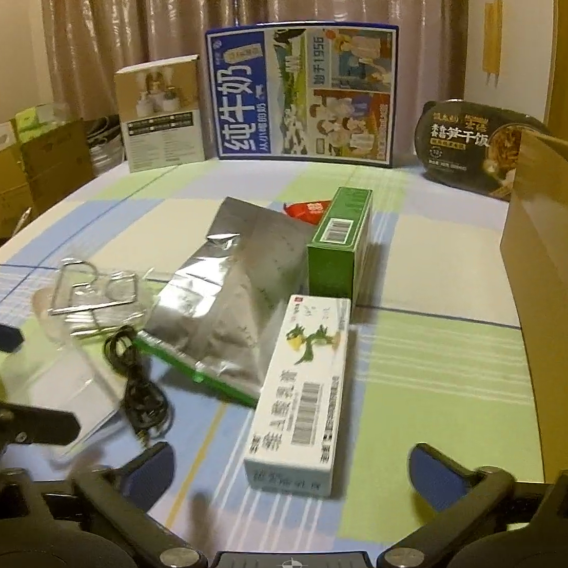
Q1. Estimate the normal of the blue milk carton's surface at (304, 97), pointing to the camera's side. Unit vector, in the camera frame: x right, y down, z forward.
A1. (-0.25, 0.56, -0.79)

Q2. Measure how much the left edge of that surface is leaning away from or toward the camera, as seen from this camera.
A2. Away by 12°.

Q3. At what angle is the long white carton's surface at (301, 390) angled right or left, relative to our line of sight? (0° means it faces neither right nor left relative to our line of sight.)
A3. 0°.

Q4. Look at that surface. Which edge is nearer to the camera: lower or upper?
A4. Lower.

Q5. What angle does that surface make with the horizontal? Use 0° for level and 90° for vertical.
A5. 2°.

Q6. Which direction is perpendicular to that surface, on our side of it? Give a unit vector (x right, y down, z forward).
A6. (-0.03, -0.85, -0.53)

